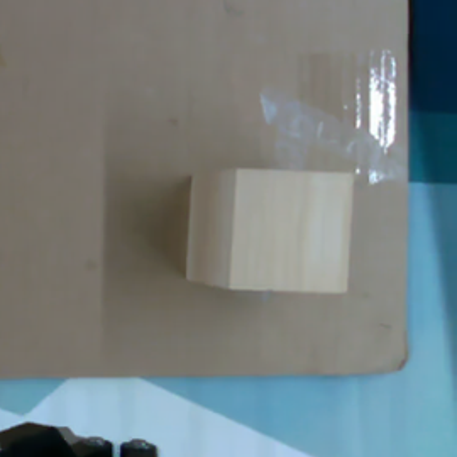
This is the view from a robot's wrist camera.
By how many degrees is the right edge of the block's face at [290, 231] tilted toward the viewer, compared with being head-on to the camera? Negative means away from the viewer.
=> -27
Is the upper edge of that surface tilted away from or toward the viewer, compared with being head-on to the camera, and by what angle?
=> 0 degrees.
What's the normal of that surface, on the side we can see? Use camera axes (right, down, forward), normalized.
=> x=0.39, y=-0.01, z=-0.92
